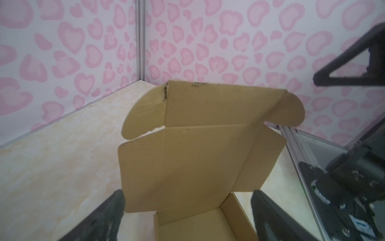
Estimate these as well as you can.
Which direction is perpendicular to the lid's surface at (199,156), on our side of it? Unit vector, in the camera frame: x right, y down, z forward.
x=0.32, y=0.54, z=-0.78
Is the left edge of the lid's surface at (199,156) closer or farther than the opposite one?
Closer.
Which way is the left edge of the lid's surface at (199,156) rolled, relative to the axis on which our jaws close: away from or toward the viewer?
Toward the viewer.
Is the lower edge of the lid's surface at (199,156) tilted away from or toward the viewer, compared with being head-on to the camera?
Away from the viewer.
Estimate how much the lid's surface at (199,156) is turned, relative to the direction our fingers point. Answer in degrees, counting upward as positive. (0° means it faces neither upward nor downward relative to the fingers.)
-8
